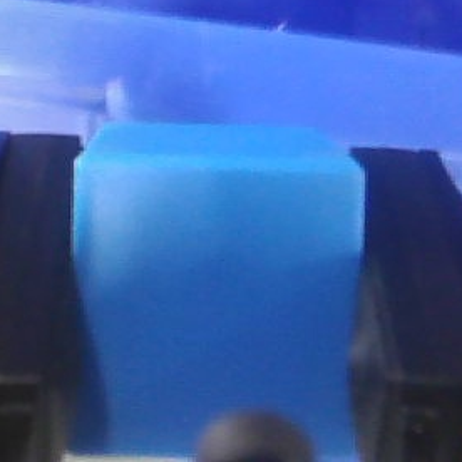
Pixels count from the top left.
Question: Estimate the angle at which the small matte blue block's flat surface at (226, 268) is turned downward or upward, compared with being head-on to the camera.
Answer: Down by 20°

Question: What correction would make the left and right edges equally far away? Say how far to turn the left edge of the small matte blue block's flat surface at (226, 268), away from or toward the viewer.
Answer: Turn it away from the viewer by 6°

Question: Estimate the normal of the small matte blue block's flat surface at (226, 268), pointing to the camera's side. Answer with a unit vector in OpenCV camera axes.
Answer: [0.10, 0.30, -0.95]

